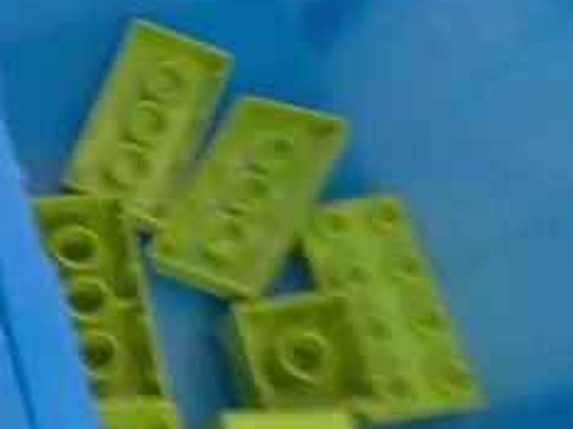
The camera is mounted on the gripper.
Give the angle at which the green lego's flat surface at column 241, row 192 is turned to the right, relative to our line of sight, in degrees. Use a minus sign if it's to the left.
10
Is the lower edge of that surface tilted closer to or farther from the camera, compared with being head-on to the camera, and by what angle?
Closer to the camera by 27°.
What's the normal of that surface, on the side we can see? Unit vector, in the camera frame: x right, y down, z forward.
[0.19, -0.42, -0.89]
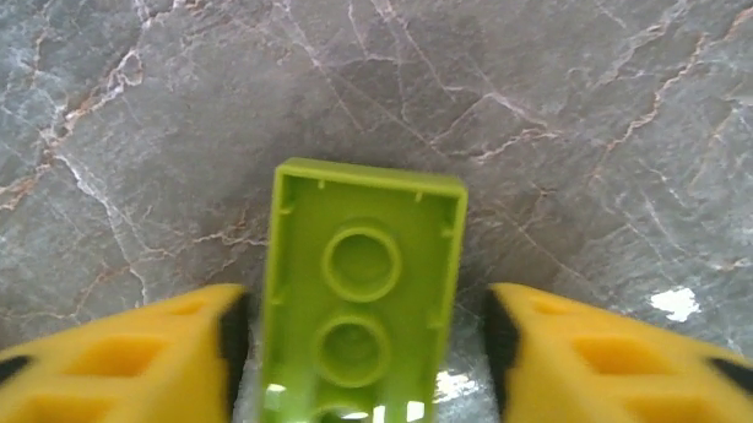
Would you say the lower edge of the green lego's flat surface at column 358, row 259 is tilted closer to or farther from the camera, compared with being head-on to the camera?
Farther from the camera.
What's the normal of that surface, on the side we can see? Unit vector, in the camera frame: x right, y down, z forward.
[-0.05, 0.28, -0.96]
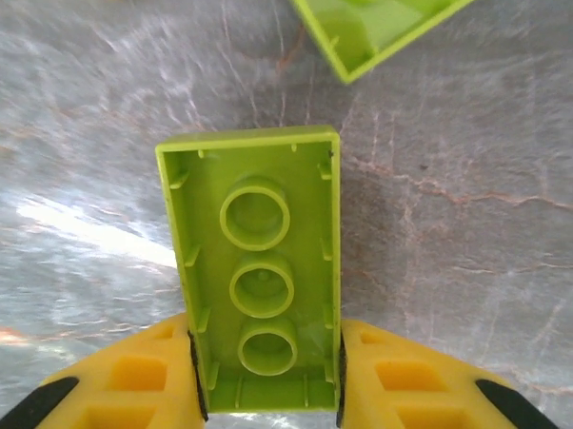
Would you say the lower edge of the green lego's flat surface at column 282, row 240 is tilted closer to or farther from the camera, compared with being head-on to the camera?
Farther from the camera.
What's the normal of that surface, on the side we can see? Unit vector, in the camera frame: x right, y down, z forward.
[-0.04, 0.40, -0.92]
